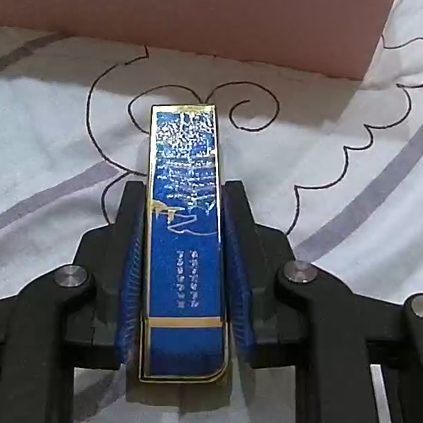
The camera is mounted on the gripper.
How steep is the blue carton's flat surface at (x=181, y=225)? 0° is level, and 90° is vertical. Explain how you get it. Normal (right, down, forward): (0.02, -0.38, -0.93)
Up: (0.02, -0.39, -0.92)
Result: 1°
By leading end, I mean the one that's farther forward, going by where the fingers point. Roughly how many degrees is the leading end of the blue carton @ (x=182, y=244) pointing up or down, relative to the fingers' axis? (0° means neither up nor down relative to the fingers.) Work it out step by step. Ends: upper (x=183, y=105); lower (x=181, y=382)
Axis, lower to upper (right, down, forward): (-0.03, -0.93, 0.36)
Fingers: (-0.07, -0.52, 0.85)
Result: 38° up
